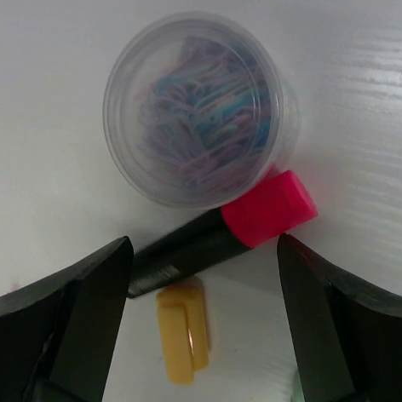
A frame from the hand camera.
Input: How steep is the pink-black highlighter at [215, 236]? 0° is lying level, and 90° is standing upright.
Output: 4 degrees
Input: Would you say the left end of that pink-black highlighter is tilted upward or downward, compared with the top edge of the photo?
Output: Downward
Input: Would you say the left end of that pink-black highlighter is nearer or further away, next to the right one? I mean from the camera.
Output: Further away
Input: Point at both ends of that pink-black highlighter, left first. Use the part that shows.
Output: [121, 283] and [307, 190]
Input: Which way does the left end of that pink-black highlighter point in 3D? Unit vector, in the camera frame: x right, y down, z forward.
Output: (-0.78, 0.44, 0.45)
